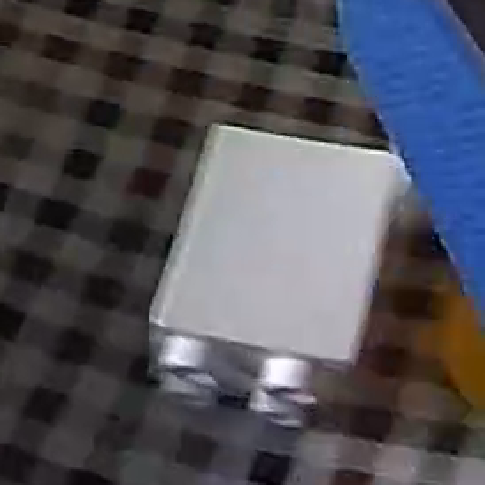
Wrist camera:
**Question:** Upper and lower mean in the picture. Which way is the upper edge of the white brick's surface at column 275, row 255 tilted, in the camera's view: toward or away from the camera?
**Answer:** away

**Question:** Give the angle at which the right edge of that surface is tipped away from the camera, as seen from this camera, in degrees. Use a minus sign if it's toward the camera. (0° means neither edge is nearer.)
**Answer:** 5

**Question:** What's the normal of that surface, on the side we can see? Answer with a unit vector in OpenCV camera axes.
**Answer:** x=0.05, y=-0.40, z=-0.92

